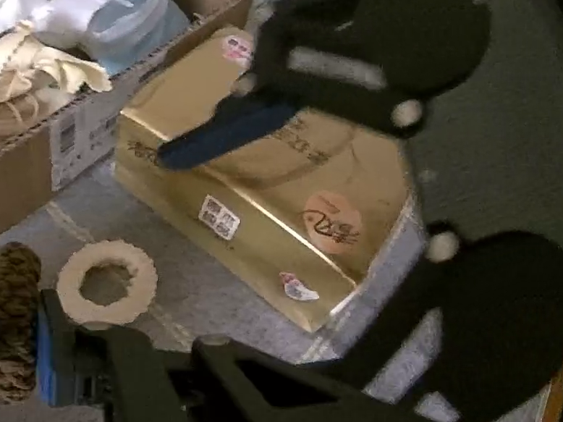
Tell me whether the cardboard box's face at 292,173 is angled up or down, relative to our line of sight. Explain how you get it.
Normal (right, down, forward): [0.33, -0.52, -0.79]
Result: up
